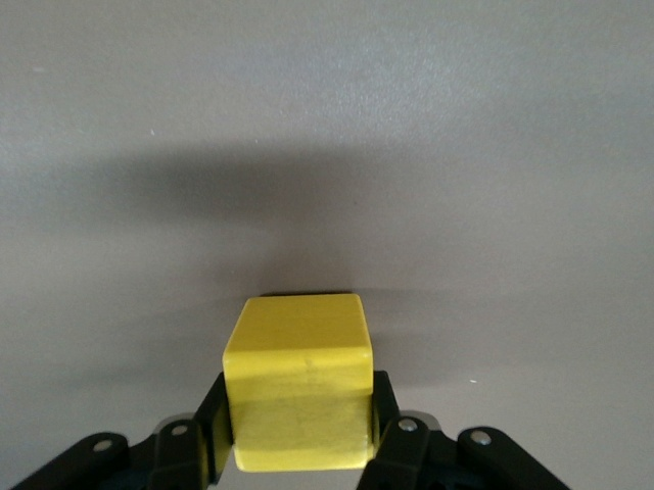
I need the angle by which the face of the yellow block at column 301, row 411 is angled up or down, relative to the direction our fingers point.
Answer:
Down by 8°.
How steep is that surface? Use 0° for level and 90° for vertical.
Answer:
2°.
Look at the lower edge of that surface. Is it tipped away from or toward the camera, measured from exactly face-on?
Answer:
Away from the camera.
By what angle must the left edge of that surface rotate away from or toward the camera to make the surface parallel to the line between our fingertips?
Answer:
Turn it toward the camera by 1°.
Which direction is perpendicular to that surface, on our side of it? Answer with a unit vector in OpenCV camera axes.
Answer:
(-0.01, 0.24, -0.97)
